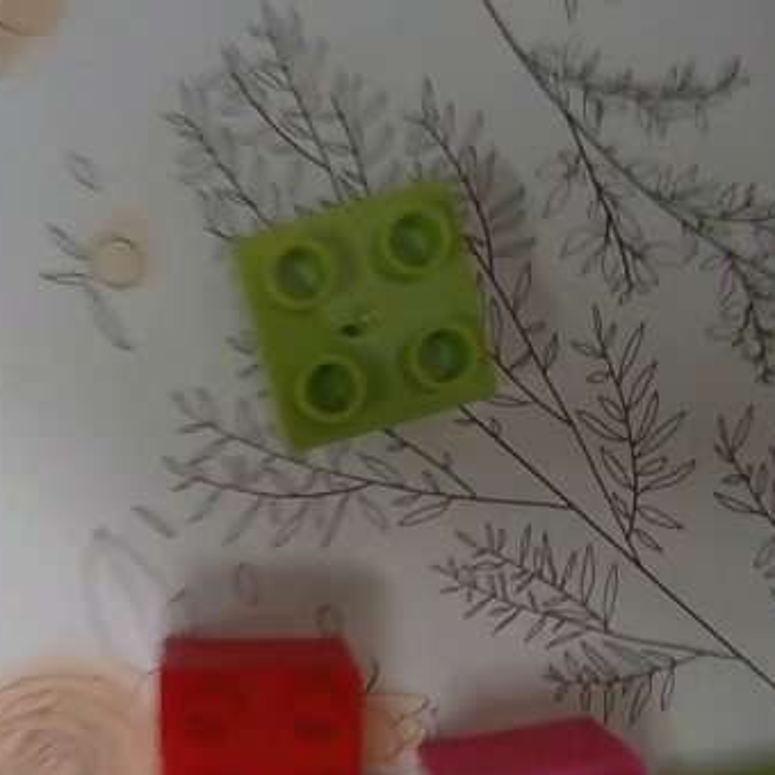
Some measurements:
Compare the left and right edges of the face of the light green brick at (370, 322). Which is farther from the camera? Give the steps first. Normal (right, down, forward): (0.16, 0.01, -0.99)
Result: Right.
